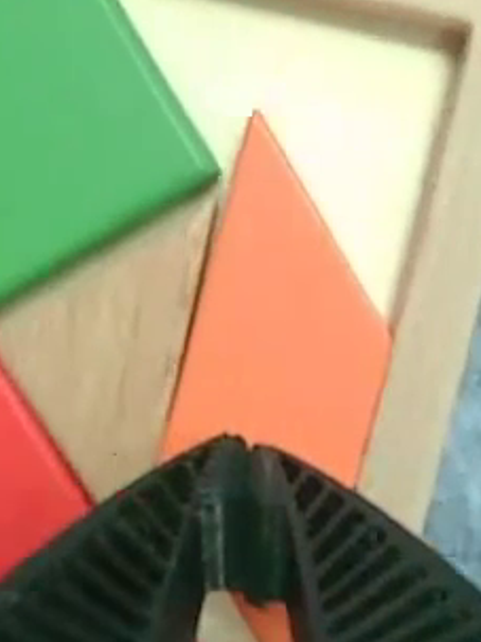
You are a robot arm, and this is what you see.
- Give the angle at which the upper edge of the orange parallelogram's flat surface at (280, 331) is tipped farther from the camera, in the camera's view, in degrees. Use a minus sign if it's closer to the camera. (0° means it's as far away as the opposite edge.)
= -5
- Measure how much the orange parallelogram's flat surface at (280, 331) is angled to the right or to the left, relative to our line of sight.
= 0°
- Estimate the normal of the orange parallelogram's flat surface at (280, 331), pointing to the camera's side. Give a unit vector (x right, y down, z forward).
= [-0.04, 0.08, -1.00]
